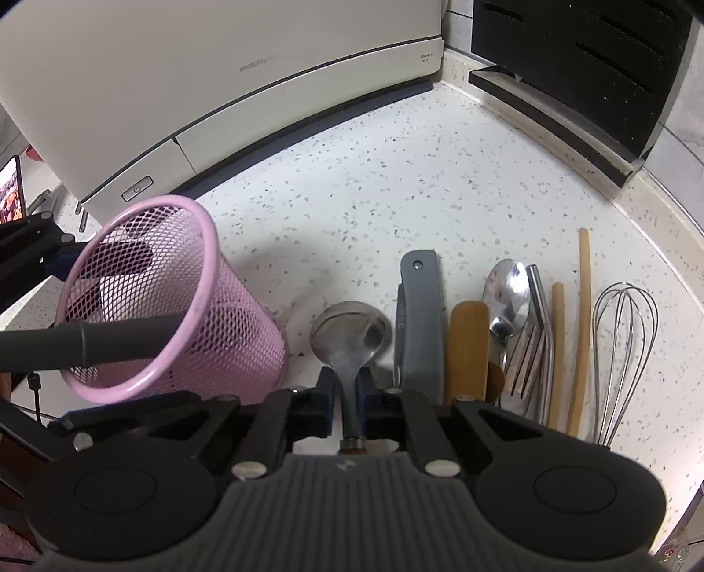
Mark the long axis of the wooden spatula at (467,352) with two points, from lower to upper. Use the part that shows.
(464,404) and (468,300)
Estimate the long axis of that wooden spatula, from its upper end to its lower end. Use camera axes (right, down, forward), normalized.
(-0.16, 0.85, -0.49)
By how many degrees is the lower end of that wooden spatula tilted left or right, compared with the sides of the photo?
Left by 2°.
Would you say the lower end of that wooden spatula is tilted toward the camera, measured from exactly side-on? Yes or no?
Yes.
